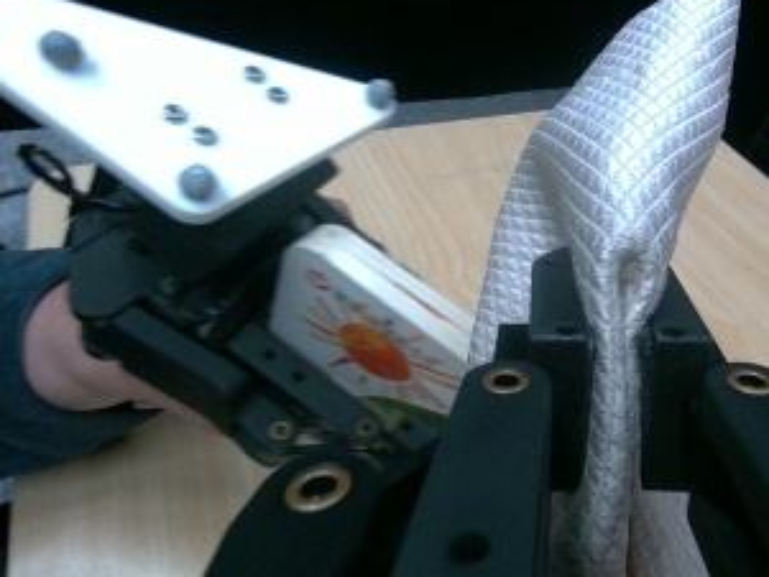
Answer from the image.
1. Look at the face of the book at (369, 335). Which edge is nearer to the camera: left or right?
Right.
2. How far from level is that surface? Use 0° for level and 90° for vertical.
84°.
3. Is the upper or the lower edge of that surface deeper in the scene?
Lower.
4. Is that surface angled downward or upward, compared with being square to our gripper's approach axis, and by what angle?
Down by 15°.
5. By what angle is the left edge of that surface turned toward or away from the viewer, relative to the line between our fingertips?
Away by 22°.
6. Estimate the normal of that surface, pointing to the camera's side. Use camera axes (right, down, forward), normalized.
x=-0.56, y=0.53, z=-0.64
